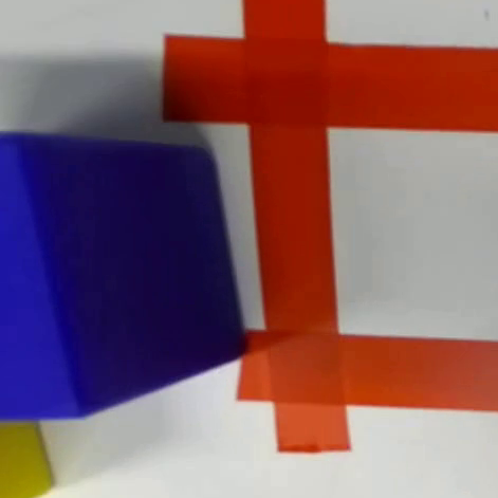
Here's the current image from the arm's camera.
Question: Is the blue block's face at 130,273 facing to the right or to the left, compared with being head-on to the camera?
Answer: To the right.

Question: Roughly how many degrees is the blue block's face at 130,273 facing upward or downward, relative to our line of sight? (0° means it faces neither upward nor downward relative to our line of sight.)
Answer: 4 deg upward.

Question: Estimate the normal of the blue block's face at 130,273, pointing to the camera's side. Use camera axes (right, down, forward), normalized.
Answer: x=0.85, y=-0.05, z=-0.52

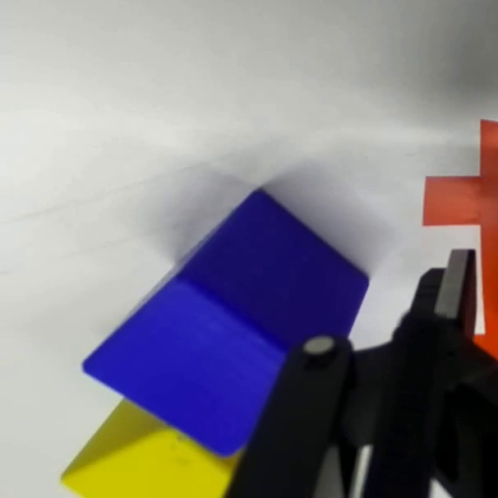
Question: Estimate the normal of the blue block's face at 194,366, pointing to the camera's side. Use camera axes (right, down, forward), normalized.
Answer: x=-0.35, y=0.51, z=-0.78

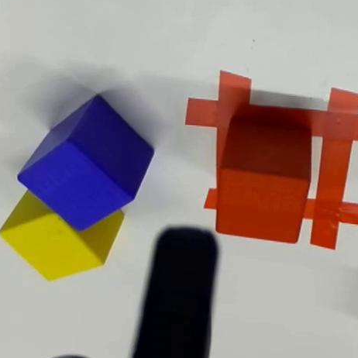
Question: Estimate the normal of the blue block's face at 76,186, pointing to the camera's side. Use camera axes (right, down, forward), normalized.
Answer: x=-0.19, y=0.58, z=-0.79

